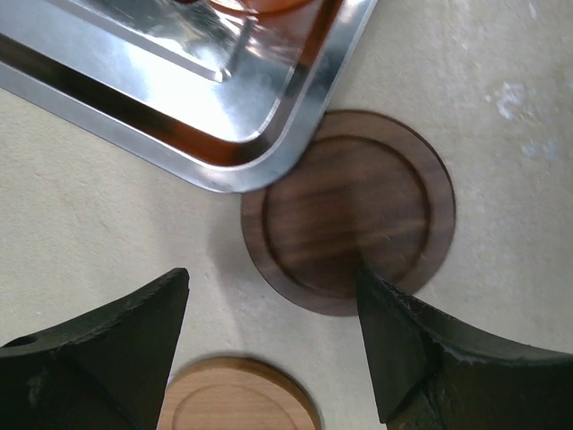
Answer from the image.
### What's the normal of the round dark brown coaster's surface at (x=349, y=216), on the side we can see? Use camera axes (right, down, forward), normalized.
x=-0.13, y=0.22, z=-0.97

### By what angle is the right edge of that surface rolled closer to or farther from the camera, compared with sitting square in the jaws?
7° closer

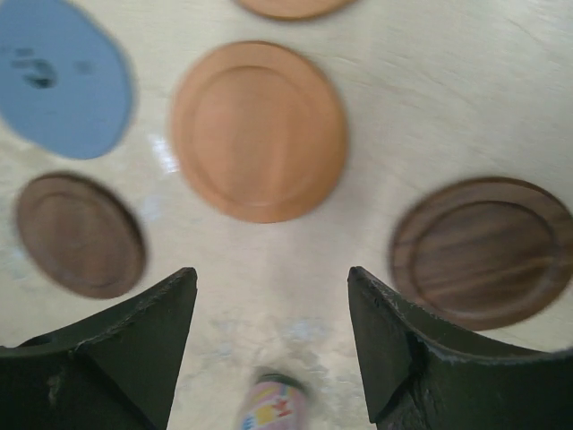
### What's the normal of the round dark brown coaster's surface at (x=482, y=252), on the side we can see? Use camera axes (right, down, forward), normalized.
x=-0.19, y=0.38, z=-0.90

